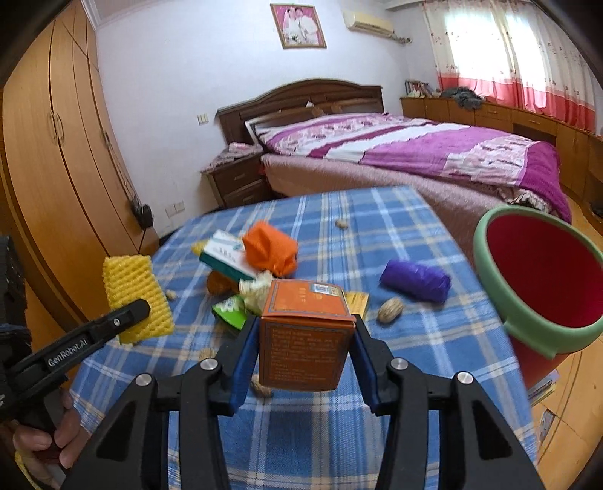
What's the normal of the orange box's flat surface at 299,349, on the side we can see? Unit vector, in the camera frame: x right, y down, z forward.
(0.00, 0.18, -0.98)
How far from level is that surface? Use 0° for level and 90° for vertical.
69°
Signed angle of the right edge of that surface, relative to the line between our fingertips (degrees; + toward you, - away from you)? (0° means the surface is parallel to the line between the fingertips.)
0
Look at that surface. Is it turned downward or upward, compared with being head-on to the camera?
Downward
